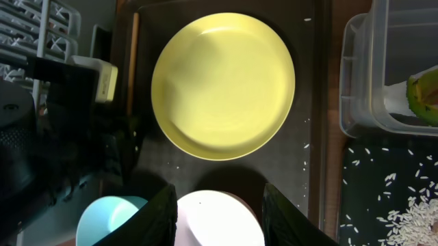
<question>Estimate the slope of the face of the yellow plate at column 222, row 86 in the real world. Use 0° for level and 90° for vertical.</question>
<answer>1°</answer>
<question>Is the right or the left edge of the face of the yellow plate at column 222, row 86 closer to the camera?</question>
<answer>The right edge</answer>
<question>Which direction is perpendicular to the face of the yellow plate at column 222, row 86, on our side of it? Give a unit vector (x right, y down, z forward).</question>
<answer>[-0.27, -0.05, -0.96]</answer>
